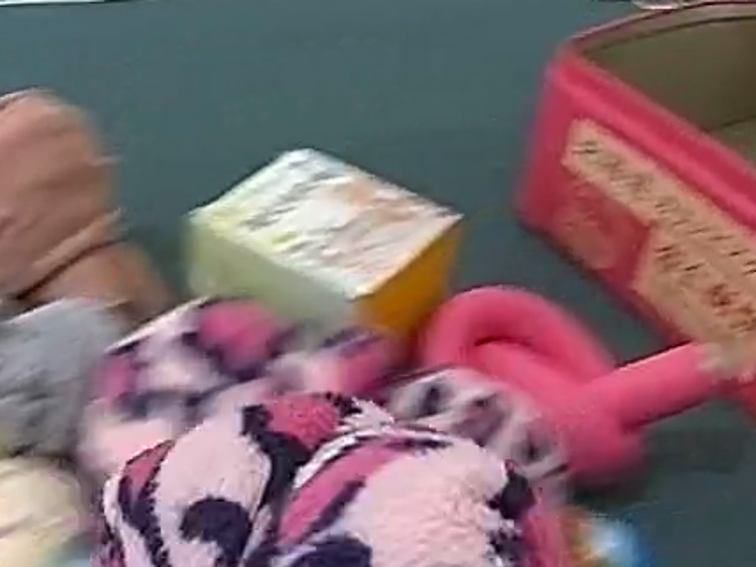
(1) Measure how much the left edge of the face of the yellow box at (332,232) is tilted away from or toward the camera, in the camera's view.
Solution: 8° toward the camera
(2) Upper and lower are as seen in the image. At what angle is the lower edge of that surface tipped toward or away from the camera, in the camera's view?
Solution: 54° toward the camera
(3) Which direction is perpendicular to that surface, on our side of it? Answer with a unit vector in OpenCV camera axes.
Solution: (0.11, -0.78, -0.62)
